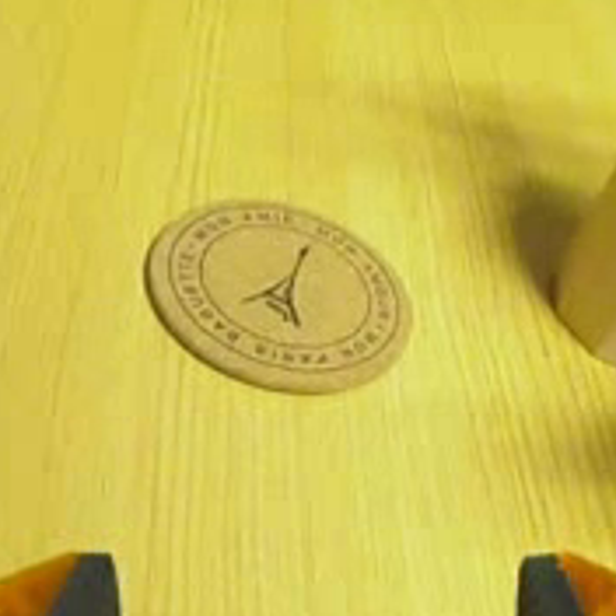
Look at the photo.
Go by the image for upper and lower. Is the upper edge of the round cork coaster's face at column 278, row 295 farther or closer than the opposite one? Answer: farther
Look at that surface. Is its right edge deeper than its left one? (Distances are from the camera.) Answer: yep
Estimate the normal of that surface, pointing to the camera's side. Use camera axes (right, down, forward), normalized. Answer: (0.33, -0.62, -0.71)
